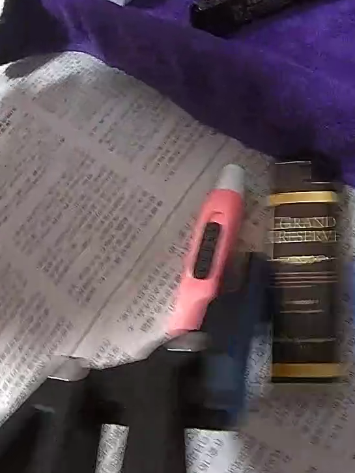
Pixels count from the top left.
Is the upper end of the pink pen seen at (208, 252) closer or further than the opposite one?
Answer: Further.
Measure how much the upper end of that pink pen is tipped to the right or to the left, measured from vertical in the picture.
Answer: Right by 18 degrees.
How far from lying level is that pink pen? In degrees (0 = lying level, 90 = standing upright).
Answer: 6 degrees.
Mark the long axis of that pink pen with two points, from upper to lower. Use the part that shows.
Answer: (239, 165) and (181, 339)
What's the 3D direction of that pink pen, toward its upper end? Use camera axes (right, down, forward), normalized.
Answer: [0.34, -0.86, 0.39]
